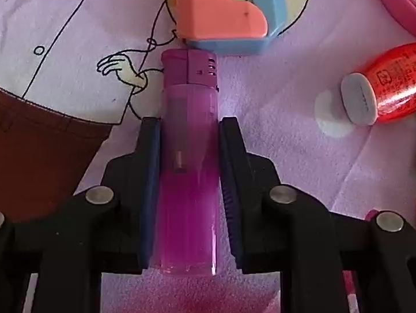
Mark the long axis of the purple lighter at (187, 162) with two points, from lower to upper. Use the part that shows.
(181, 274) and (193, 49)
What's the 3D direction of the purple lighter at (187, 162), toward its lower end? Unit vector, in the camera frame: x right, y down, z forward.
[-0.04, 1.00, -0.01]
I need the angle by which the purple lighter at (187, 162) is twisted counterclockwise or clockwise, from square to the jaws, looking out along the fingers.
Clockwise by 3°.
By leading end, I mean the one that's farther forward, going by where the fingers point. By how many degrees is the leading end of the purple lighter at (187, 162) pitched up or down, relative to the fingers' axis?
Up by 55°.
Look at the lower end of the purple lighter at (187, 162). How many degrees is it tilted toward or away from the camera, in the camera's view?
Away by 1°.
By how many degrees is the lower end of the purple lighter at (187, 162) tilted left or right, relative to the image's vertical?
Left by 3°.
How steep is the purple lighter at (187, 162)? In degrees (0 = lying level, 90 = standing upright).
3°.
